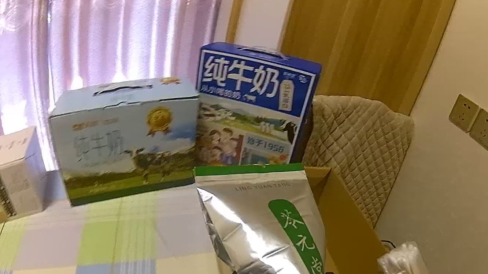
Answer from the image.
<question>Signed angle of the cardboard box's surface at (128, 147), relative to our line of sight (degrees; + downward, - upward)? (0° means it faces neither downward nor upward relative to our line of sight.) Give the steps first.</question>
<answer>Normal (right, down, forward): (0.38, 0.50, -0.78)
Result: 31</answer>
